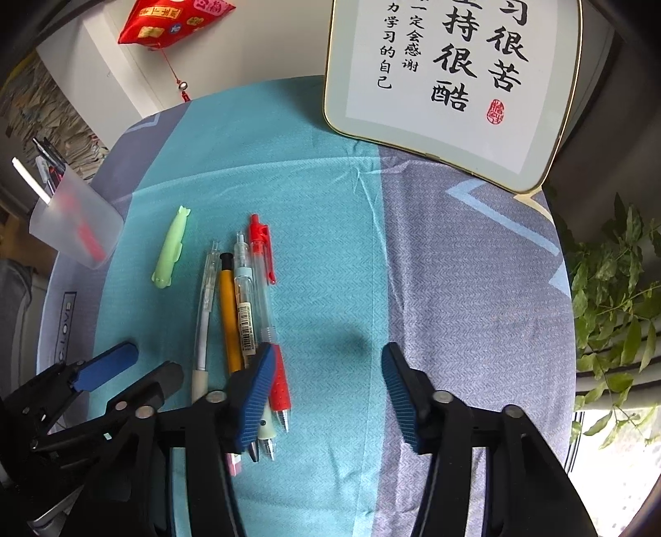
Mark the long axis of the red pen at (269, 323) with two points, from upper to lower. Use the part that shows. (257, 214) and (289, 431)
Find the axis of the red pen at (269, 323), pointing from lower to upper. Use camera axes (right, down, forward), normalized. x=-0.21, y=-0.89, z=0.40
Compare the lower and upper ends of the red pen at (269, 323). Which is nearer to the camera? the lower end
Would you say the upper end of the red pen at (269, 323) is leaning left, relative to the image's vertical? yes
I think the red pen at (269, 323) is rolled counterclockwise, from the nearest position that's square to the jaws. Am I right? yes
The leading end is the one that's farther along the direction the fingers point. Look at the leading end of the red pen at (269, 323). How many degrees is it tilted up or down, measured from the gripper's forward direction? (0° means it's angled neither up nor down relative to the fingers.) up by 54 degrees
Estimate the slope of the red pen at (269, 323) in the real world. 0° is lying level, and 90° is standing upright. 1 degree
